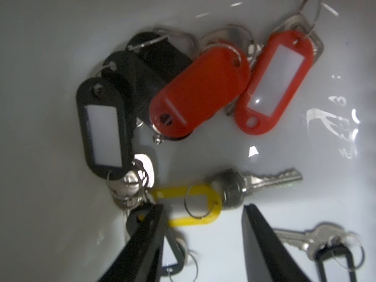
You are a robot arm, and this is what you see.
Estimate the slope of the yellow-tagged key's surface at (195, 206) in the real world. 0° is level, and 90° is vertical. 2 degrees
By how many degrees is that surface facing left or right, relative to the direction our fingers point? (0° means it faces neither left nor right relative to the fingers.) 0 degrees
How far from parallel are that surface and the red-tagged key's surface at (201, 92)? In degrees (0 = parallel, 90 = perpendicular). 1 degree
